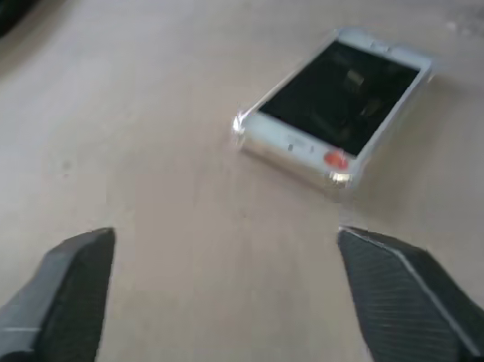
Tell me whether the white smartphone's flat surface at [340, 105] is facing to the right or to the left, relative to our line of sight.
To the right
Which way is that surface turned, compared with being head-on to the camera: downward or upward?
Upward
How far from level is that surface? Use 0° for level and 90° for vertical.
2°
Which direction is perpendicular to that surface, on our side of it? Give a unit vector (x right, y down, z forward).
(0.11, -0.64, -0.76)
